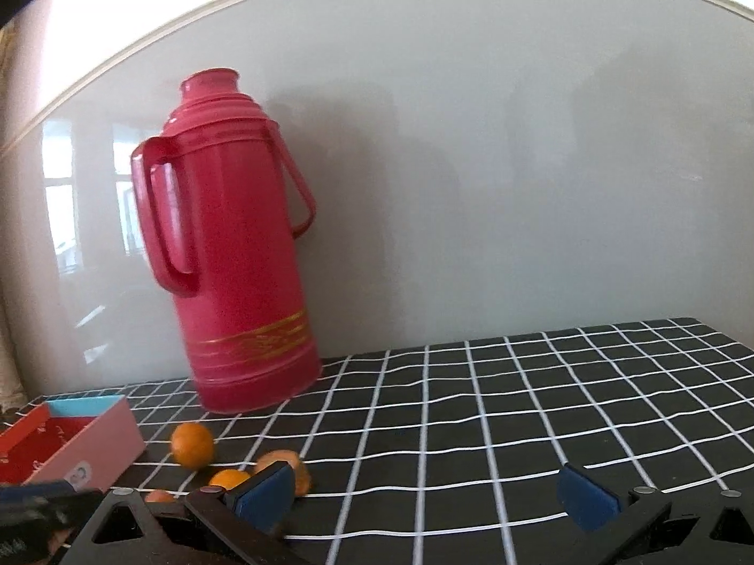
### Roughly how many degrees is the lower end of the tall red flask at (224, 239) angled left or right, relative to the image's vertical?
right by 10 degrees

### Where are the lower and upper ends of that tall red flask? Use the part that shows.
(265, 406) and (206, 70)

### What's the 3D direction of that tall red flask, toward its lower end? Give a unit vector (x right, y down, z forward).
x=0.15, y=0.98, z=0.15

